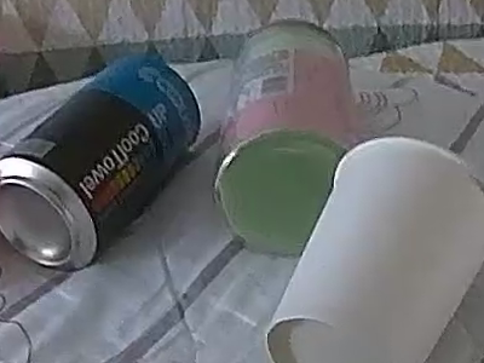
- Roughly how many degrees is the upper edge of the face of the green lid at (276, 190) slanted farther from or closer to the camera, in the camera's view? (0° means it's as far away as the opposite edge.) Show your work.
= Normal (right, down, forward): (-0.13, 0.46, -0.88)
Result: Closer by 28 degrees
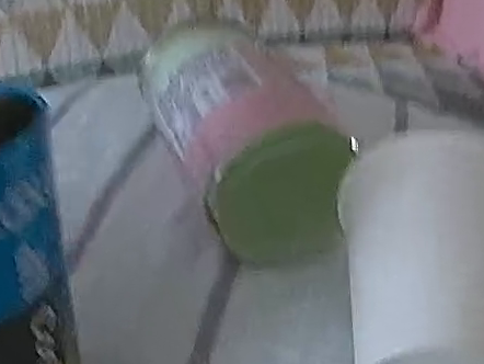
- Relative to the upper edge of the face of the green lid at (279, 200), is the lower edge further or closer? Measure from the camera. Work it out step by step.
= Normal (right, down, forward): (0.24, 0.44, -0.87)
Result: Further
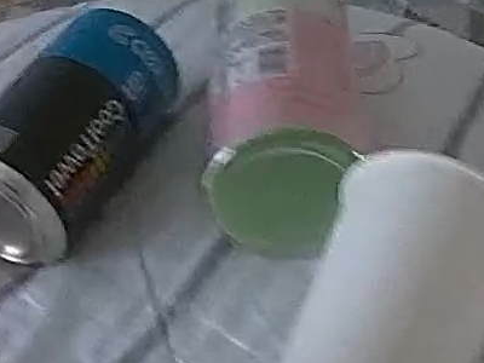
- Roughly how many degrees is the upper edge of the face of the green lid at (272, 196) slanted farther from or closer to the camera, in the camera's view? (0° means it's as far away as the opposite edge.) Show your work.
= Normal (right, down, forward): (-0.08, 0.60, -0.79)
Result: Closer by 38 degrees
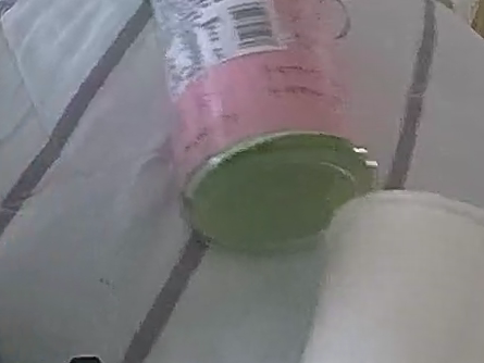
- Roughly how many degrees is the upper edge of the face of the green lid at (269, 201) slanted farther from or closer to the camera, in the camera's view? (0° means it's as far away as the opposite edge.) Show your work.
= Normal (right, down, forward): (0.11, 0.78, -0.62)
Result: Closer by 53 degrees
